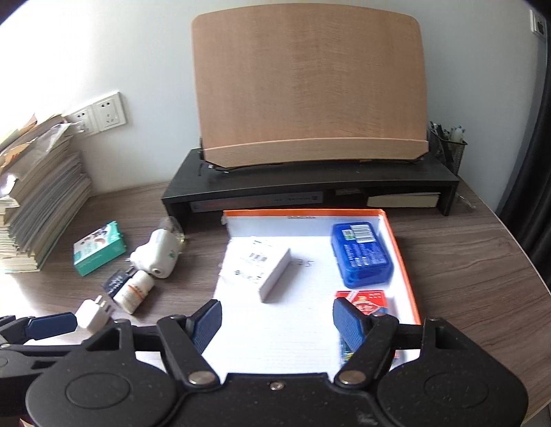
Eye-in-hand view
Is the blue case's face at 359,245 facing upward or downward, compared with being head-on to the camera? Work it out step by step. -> Normal (right, down, forward): x=-0.10, y=-0.80, z=-0.59
Result: up
